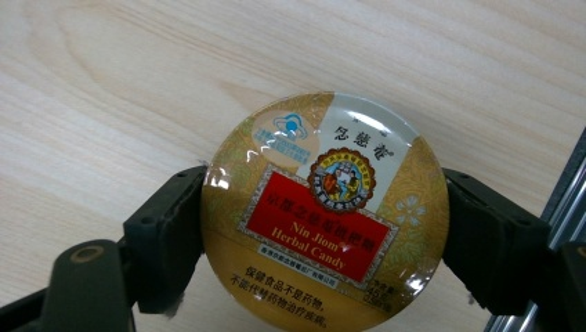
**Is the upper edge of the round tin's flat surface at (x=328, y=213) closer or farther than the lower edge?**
Closer.

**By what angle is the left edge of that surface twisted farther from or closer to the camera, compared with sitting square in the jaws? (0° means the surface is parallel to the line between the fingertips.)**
Farther by 2 degrees.

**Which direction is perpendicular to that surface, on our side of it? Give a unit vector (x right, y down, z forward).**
x=-0.03, y=0.08, z=-1.00

